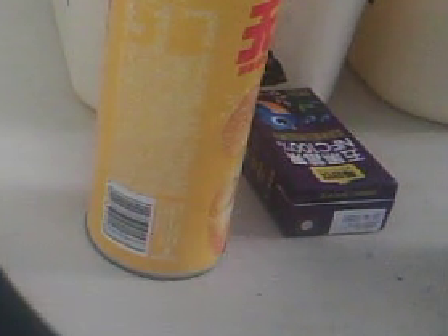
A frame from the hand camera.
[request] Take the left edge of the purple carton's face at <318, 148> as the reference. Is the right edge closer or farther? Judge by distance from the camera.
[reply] Farther.
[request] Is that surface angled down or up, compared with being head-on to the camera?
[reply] Up.
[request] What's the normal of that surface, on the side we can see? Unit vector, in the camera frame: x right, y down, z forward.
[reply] [0.18, -0.79, -0.59]
